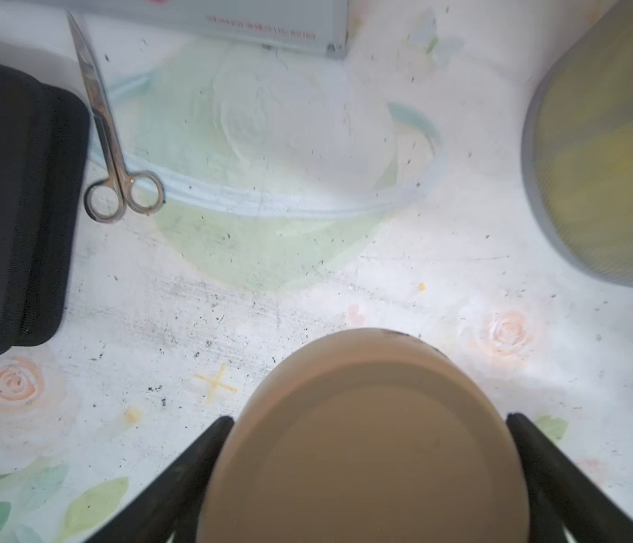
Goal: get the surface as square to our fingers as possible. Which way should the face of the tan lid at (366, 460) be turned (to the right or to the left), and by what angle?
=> turn it 7° to the left
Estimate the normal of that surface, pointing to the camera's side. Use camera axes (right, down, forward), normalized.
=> [-0.08, -0.03, -1.00]
